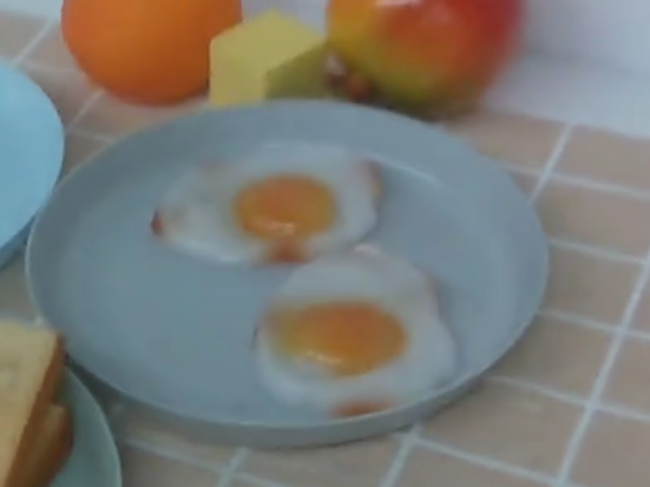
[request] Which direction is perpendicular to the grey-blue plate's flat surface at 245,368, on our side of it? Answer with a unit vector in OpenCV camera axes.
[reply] (-0.01, -0.74, -0.67)
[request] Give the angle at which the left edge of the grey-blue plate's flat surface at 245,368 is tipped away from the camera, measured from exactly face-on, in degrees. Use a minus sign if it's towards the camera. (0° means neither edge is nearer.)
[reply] 3
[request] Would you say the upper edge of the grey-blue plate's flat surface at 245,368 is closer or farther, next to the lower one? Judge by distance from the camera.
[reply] Farther.
